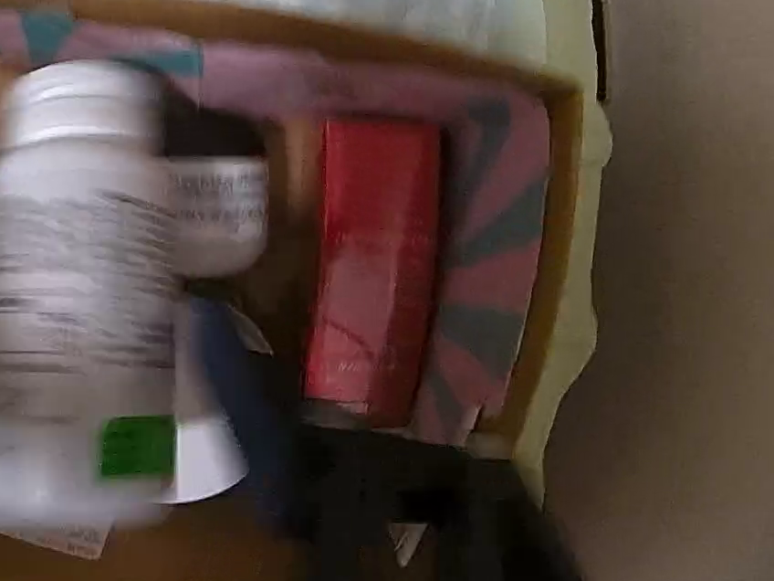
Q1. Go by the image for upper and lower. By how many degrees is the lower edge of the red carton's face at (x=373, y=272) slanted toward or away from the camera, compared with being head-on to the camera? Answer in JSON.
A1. {"direction": "away", "degrees": 12}

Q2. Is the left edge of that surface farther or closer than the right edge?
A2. closer

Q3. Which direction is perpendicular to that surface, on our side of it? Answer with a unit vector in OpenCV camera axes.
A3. (0.35, 0.22, -0.91)

